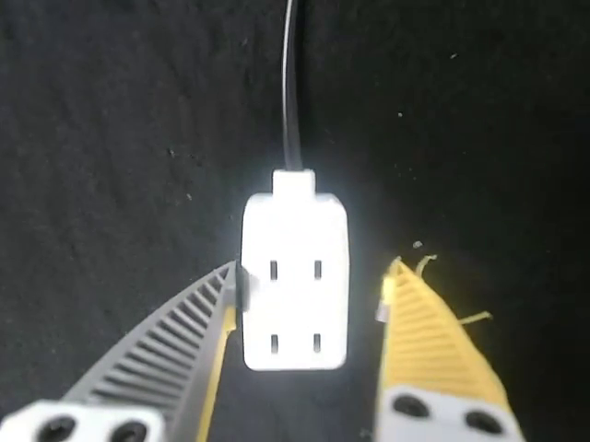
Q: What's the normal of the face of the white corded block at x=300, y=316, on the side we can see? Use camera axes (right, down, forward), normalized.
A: (0.07, 0.25, -0.97)
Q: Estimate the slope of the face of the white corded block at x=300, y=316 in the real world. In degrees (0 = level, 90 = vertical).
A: 5 degrees.
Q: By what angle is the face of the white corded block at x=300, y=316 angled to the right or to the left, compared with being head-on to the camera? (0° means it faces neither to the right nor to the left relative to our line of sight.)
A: Right by 5 degrees.
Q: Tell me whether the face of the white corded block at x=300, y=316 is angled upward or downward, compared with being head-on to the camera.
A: Down.
